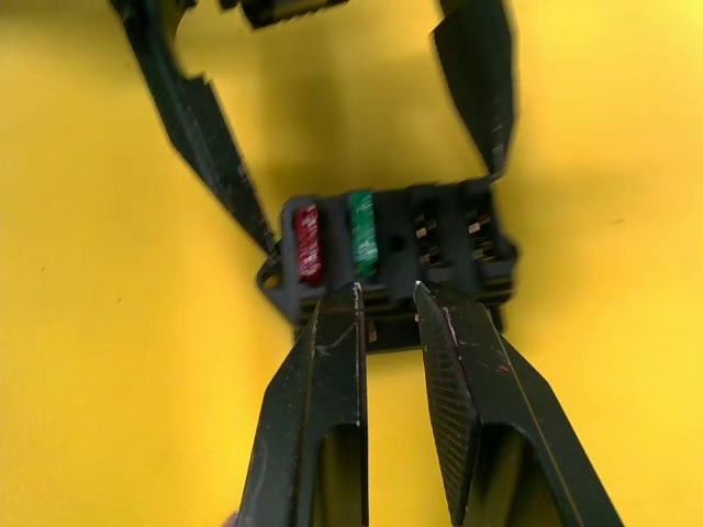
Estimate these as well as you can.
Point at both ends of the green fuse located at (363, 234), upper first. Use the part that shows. (359, 191) and (367, 277)
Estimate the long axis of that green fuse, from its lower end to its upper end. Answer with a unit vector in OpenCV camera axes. [-0.08, -0.96, 0.26]
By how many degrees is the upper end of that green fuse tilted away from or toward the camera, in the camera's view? away by 19 degrees
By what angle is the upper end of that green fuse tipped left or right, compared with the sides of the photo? left by 5 degrees
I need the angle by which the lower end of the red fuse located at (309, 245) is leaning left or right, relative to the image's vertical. right by 7 degrees
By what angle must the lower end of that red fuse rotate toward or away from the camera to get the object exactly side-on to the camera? turn it away from the camera by 16 degrees
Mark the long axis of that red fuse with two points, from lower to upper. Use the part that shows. (313, 284) and (304, 206)
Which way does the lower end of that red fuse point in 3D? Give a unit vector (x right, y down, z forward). [0.14, 0.96, -0.23]
